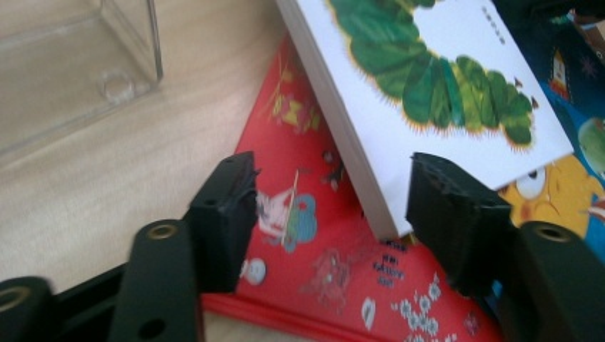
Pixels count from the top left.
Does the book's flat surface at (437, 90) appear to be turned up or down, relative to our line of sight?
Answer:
up
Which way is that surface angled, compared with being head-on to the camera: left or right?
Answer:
right
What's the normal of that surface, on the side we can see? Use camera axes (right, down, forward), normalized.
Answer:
[0.27, -0.28, -0.92]
